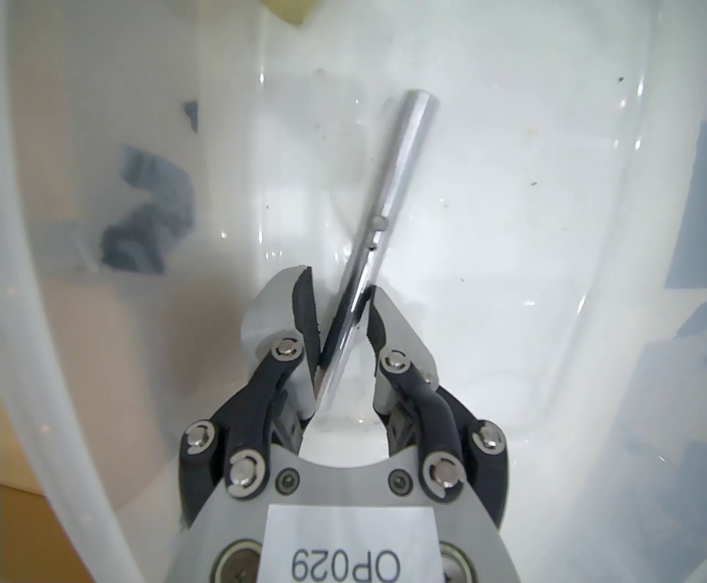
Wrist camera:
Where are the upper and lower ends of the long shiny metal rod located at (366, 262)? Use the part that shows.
(425, 91) and (315, 408)

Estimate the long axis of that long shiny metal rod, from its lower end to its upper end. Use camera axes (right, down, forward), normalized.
[0.32, -0.93, -0.18]

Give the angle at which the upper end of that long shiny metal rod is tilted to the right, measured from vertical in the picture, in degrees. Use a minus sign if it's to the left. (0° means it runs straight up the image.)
19

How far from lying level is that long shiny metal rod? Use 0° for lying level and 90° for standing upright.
4 degrees

